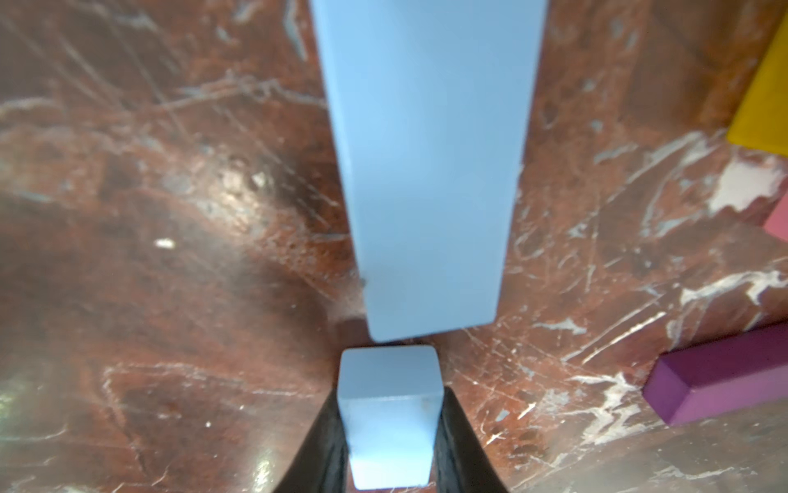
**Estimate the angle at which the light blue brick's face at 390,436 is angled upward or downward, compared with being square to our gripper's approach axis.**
down by 7 degrees

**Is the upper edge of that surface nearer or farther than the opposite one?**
nearer

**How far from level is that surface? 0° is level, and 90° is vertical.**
4 degrees

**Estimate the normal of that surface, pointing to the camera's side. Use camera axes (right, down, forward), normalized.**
x=0.06, y=0.56, z=-0.83

